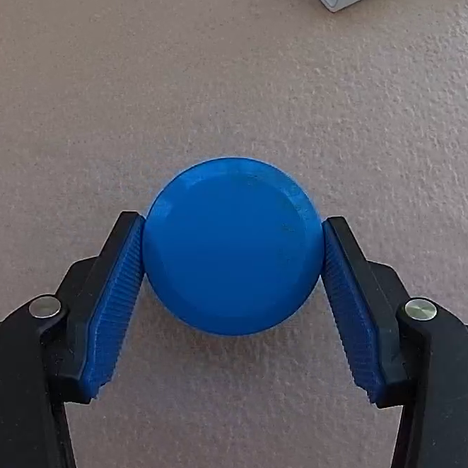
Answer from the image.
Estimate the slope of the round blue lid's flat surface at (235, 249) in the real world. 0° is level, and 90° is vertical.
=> 9 degrees
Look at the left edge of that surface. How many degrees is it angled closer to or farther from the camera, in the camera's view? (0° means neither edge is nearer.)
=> 1 degree closer to the camera
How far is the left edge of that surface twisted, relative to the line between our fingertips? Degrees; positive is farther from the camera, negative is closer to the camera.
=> 0
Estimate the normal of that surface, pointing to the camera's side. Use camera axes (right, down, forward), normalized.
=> x=0.01, y=-0.02, z=-1.00
